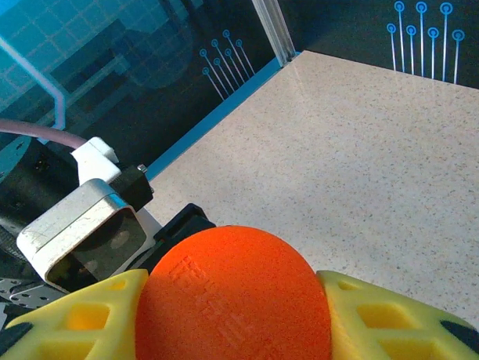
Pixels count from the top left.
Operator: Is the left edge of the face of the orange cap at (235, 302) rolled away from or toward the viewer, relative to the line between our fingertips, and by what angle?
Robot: 1 deg away.
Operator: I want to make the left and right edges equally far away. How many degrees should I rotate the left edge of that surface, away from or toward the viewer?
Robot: Turn it 1 deg toward the viewer.
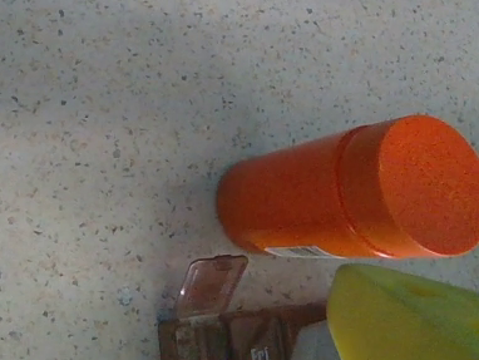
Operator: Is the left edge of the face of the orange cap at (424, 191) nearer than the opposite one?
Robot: Yes.
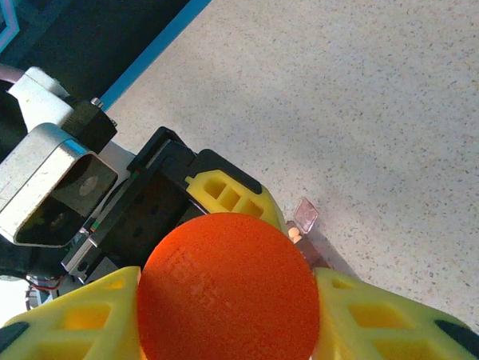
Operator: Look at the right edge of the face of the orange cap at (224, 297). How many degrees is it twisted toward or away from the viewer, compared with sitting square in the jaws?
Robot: 1 deg toward.
